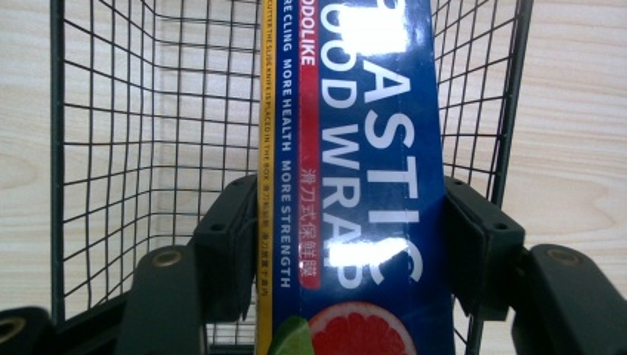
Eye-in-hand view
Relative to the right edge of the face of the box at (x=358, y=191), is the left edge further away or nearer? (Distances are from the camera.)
nearer

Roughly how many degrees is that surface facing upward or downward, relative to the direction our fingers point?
upward by 26 degrees

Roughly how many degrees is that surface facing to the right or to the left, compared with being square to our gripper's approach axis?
to the right by 7 degrees

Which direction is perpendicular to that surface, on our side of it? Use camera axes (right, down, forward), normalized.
x=0.11, y=-0.14, z=-0.98

